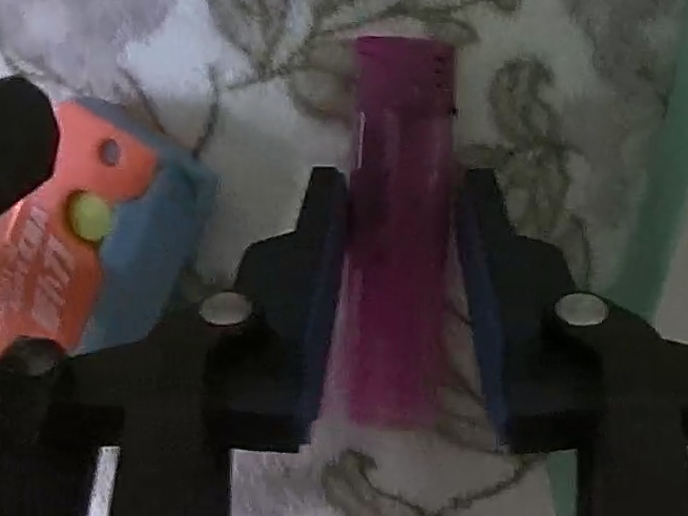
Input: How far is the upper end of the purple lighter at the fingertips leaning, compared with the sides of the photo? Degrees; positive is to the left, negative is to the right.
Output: -2
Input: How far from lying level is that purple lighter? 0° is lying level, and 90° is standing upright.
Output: 1°
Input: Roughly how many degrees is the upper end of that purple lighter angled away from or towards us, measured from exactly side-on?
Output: towards by 13°
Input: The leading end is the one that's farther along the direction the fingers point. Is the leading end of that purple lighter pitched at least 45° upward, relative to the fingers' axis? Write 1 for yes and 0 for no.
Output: 1
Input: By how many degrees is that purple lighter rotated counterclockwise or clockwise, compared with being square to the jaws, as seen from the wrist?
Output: CW by 2°
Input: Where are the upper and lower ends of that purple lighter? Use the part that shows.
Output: <405, 36> and <389, 427>
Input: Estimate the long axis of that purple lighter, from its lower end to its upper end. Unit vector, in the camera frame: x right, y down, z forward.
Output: [0.03, -0.97, -0.24]
